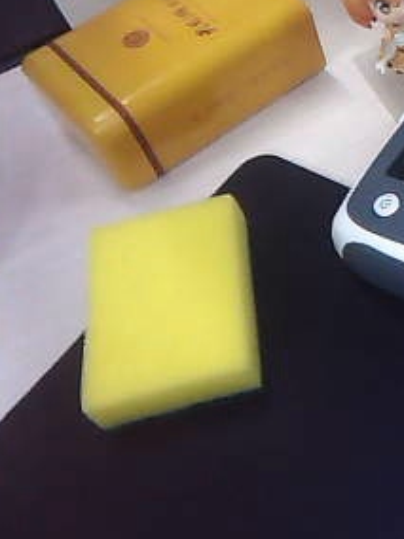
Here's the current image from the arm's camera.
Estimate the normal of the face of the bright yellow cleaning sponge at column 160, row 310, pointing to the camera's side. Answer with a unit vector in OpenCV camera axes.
(-0.29, -0.49, -0.82)
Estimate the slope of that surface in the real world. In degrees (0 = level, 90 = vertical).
2°
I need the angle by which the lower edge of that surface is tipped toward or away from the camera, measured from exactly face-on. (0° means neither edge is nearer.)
29° toward
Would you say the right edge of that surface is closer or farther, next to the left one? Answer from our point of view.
closer
